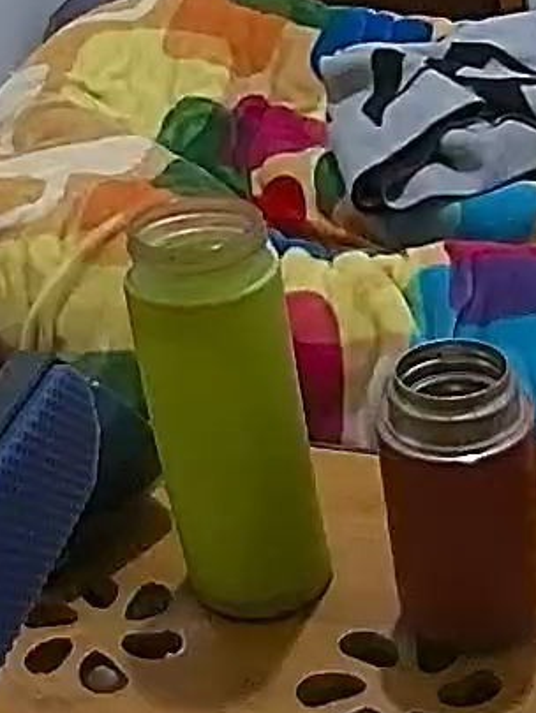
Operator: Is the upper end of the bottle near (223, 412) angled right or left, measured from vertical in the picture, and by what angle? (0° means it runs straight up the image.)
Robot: 9 deg left
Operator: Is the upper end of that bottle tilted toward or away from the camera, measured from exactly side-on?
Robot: toward the camera
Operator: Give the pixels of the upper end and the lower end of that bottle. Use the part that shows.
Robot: (195, 198) and (260, 623)
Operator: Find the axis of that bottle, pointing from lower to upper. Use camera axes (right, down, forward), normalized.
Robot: x=-0.09, y=-0.87, z=-0.48
